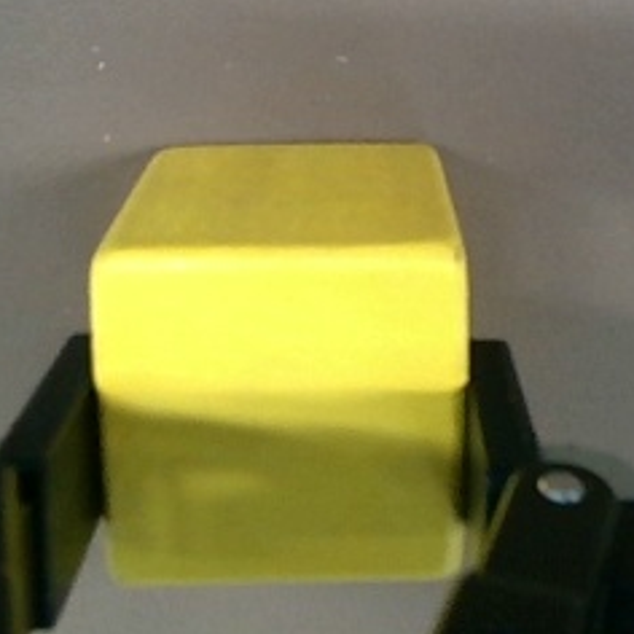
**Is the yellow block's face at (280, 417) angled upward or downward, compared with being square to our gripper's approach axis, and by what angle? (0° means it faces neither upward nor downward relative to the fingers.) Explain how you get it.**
Normal (right, down, forward): (-0.02, 0.40, -0.92)
Fingers: (0.03, -0.38, 0.92)
Result: Down by 1°.

